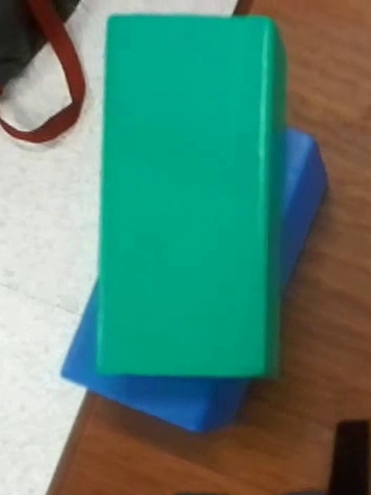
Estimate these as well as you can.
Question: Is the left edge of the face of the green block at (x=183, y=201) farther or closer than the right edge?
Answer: farther

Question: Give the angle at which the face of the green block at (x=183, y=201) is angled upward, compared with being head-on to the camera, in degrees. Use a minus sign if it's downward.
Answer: 12

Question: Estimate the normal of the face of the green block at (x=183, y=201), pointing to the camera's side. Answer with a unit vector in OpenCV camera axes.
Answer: [-0.30, -0.14, -0.94]

